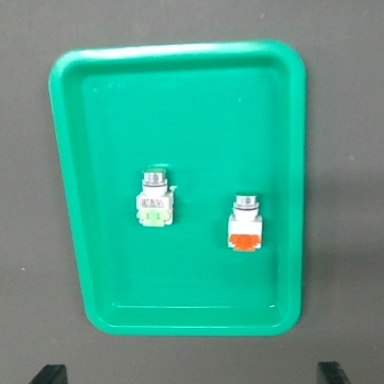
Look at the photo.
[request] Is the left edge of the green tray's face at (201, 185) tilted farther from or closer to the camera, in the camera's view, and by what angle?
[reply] Farther from the camera by 7 deg
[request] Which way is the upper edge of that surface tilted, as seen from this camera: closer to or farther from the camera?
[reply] Closer to the camera
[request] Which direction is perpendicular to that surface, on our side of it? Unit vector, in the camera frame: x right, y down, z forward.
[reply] (-0.14, 0.25, -0.96)
